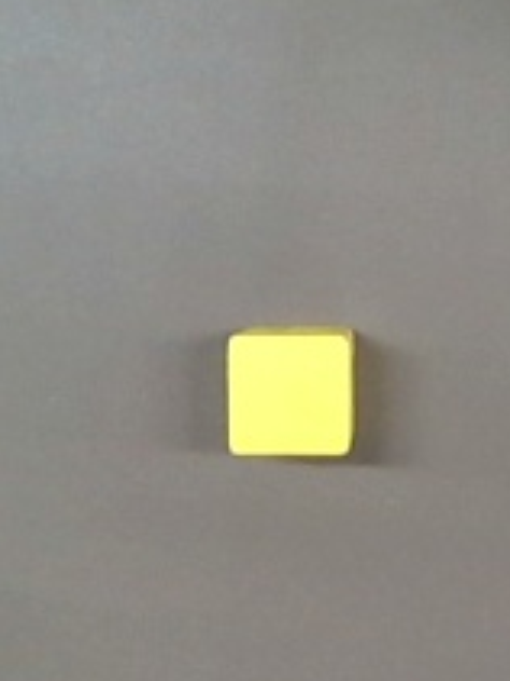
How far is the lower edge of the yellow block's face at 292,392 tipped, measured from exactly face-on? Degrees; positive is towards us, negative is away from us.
-7

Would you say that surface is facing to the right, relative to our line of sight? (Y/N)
N

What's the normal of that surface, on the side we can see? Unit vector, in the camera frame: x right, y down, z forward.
x=-0.18, y=0.08, z=-0.98

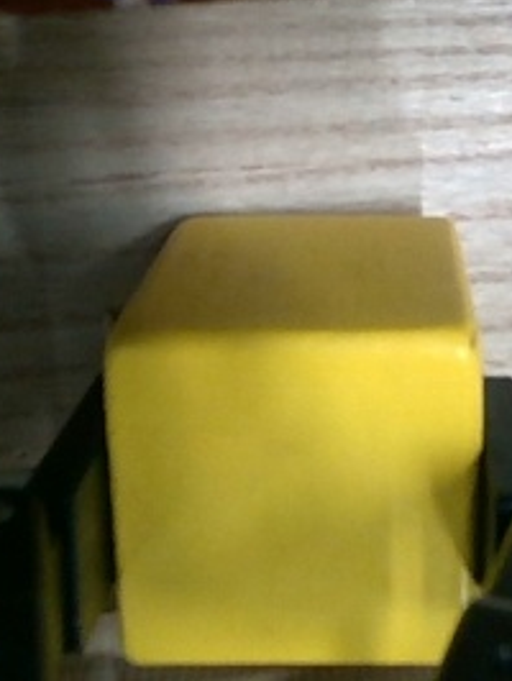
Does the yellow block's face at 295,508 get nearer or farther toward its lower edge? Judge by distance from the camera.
Farther.

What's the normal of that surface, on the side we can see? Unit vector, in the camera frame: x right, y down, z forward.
x=-0.09, y=0.41, z=-0.91

